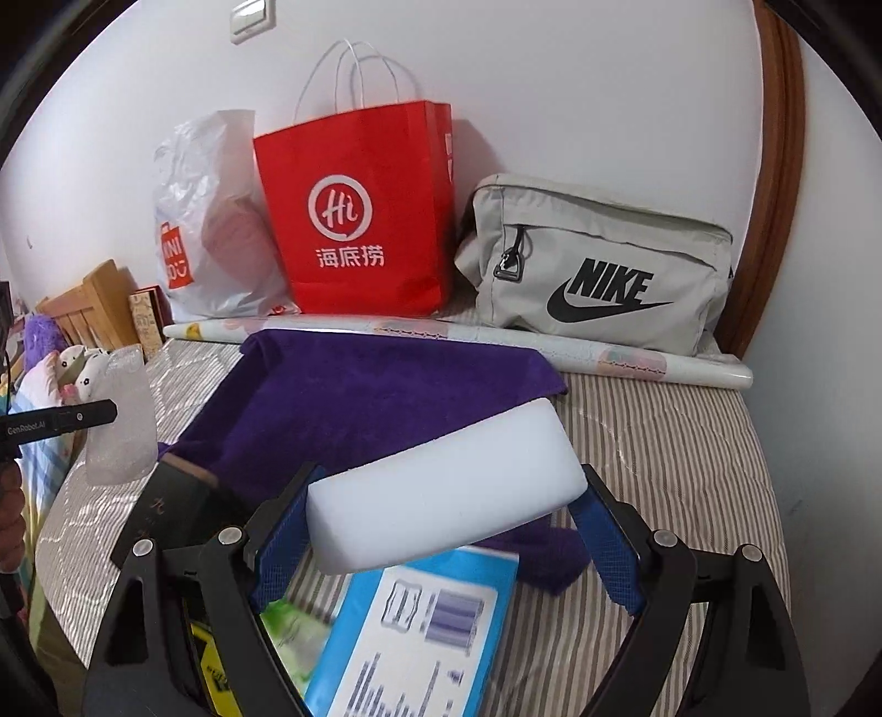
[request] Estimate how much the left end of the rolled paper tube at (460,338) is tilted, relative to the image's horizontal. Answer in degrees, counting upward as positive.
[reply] 5
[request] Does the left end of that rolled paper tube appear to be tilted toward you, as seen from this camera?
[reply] No
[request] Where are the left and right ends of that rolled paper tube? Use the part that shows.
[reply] (165,324) and (753,374)
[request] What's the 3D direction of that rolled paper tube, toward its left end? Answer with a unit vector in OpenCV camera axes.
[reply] (-0.98, -0.09, 0.18)
